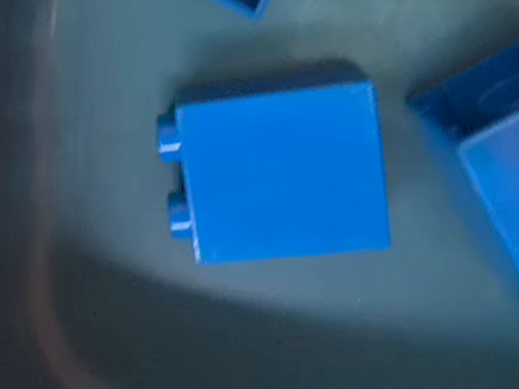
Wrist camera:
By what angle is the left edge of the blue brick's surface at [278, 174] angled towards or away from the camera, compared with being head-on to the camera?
4 deg towards the camera
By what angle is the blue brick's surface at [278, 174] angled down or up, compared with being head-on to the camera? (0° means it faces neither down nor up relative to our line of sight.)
16 deg down
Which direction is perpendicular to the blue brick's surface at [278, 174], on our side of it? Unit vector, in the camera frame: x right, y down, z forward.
x=0.04, y=0.29, z=-0.96
